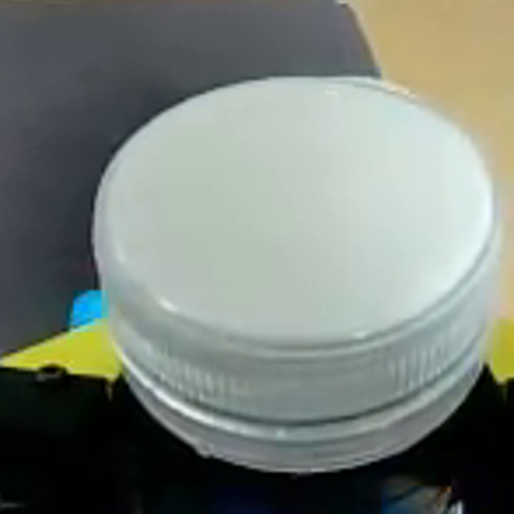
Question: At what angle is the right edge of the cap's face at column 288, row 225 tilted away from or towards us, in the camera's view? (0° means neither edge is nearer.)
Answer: Towards us by 5°

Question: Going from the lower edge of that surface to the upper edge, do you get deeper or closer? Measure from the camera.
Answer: Deeper

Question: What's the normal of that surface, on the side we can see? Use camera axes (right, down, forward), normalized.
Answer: [-0.10, -0.59, -0.81]

